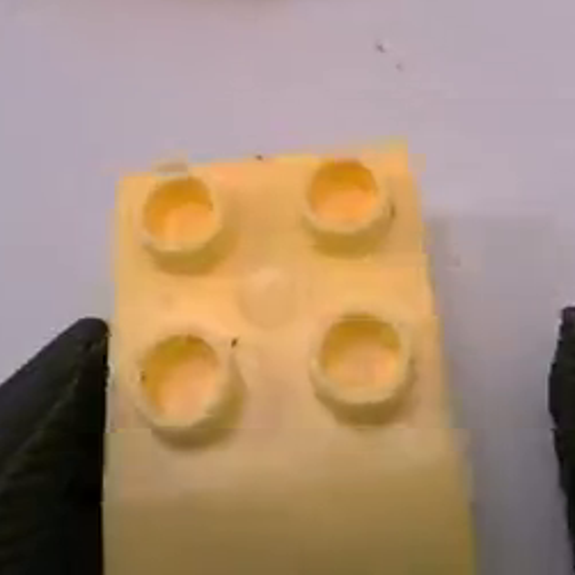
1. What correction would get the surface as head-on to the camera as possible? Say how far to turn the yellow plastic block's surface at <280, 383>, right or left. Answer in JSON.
{"turn": "right", "degrees": 5}
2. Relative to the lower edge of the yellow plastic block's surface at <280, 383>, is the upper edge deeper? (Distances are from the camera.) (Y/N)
Y
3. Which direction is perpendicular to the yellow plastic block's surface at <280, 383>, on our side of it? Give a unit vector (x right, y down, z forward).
(-0.08, -0.34, -0.94)
